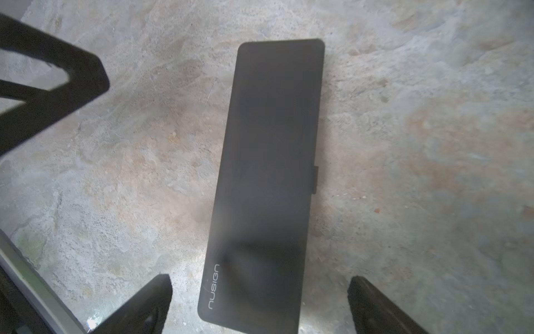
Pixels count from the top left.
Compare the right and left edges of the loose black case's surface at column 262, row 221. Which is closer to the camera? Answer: Right
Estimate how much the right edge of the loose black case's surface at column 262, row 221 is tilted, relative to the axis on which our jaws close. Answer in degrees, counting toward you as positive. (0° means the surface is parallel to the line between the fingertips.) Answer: 14
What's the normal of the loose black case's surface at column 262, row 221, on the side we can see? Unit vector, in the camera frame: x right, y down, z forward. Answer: x=-0.21, y=-0.23, z=-0.95
